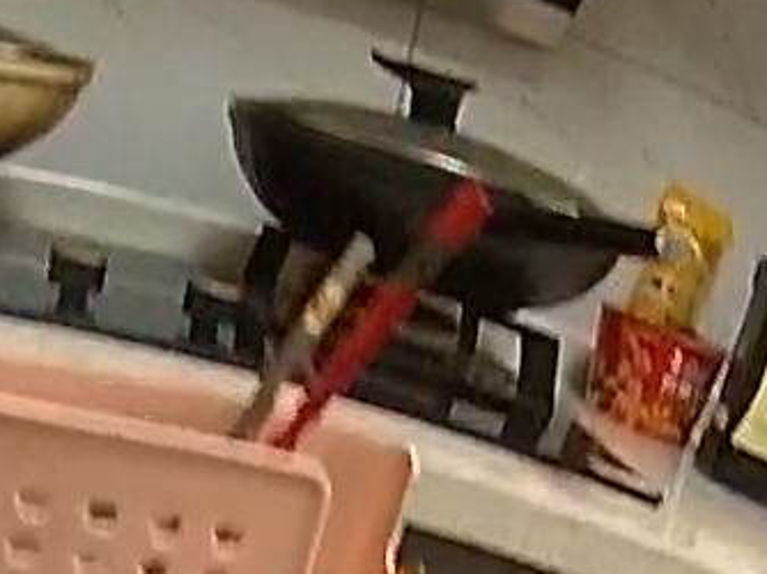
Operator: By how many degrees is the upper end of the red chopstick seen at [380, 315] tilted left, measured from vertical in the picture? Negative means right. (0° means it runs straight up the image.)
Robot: -39
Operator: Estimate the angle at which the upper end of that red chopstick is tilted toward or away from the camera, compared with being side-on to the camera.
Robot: away by 3°
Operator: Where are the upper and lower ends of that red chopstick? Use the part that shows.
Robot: [484, 187] and [275, 445]
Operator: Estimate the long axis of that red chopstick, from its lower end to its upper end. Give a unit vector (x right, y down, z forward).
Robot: [0.63, -0.78, 0.06]
